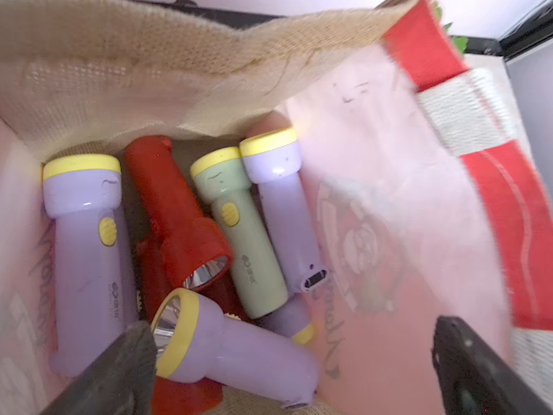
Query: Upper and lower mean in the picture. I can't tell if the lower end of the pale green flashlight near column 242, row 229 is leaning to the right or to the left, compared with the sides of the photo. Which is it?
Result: right
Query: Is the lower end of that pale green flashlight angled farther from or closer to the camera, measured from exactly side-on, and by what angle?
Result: closer by 2 degrees
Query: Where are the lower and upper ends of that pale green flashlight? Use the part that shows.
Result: column 272, row 312 and column 214, row 151
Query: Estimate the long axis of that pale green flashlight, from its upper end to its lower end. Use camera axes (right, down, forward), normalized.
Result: [0.38, 0.92, -0.05]
